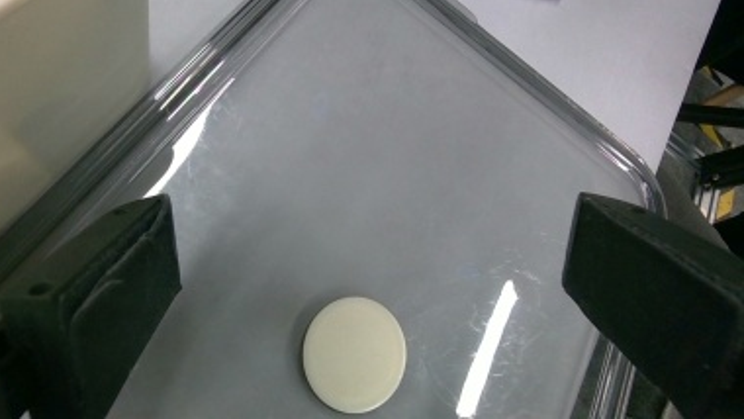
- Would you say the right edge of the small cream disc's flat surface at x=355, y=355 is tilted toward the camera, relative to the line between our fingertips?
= No
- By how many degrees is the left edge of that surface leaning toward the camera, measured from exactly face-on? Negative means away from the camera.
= 22
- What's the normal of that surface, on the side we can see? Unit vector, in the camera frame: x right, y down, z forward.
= [0.40, -0.23, -0.89]
